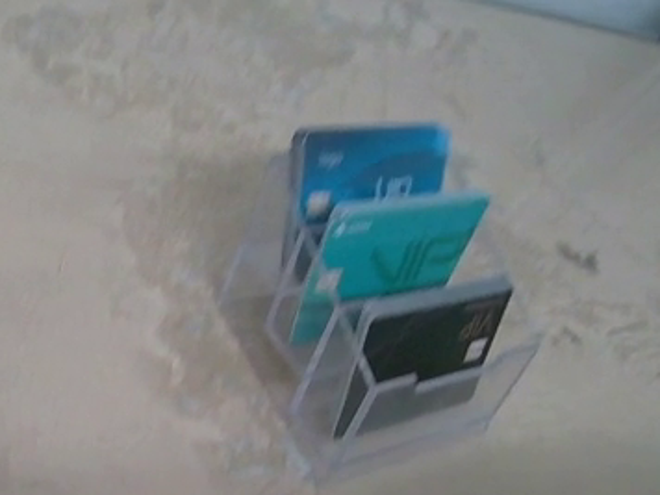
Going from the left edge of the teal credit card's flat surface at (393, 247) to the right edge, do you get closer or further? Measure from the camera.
further
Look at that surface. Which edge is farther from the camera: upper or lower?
the lower edge
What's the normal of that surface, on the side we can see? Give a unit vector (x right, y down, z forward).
[0.70, 0.37, -0.61]
